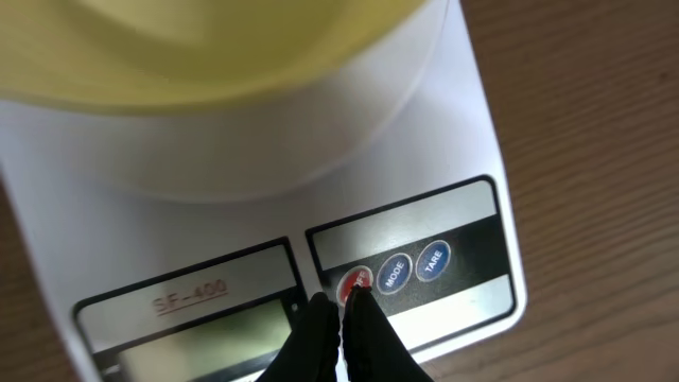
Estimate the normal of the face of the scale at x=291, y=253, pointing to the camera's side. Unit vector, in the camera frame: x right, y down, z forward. [0.16, 0.10, -0.98]
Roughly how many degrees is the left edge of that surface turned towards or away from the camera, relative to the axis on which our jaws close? Towards by 10 deg.
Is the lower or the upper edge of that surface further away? Lower.
